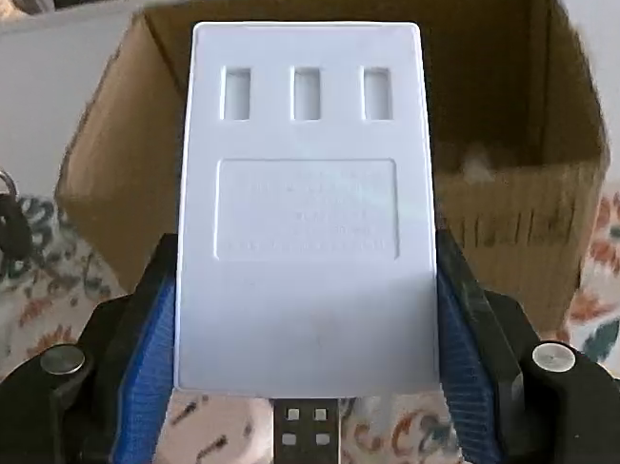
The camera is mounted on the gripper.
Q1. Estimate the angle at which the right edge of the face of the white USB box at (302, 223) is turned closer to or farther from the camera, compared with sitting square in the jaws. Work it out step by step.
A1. Normal (right, down, forward): x=-0.02, y=-0.13, z=-0.99
Line between the fingertips: x=1.00, y=0.00, z=0.01
Result: Closer to the camera by 2°

